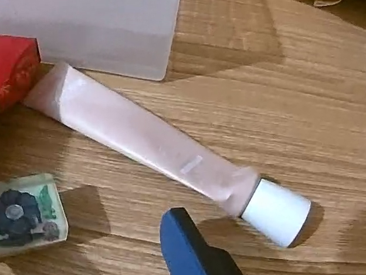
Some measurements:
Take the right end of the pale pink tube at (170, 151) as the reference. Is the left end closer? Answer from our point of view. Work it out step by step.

Ends: left (36, 76); right (301, 228)
Axis, right to left (right, down, forward): x=-0.84, y=-0.44, z=0.32
Result: No.

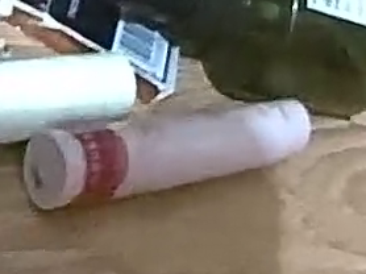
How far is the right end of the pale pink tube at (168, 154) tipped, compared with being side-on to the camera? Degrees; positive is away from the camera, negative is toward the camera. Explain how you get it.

Ends: right (310, 126); left (23, 176)
Axis, left to right (right, down, forward): x=0.68, y=-0.08, z=0.73
Result: 47

